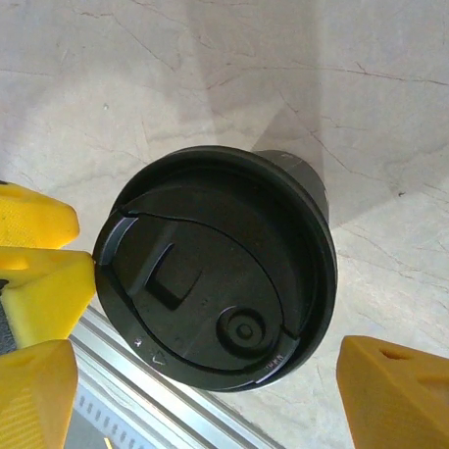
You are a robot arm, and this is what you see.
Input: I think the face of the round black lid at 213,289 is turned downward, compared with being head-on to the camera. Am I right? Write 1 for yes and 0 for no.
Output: 1
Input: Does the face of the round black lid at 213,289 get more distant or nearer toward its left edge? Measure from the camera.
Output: more distant
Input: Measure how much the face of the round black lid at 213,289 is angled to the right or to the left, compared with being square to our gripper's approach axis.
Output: 23 degrees left
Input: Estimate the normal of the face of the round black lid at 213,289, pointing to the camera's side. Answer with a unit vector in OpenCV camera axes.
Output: x=-0.32, y=0.24, z=-0.92
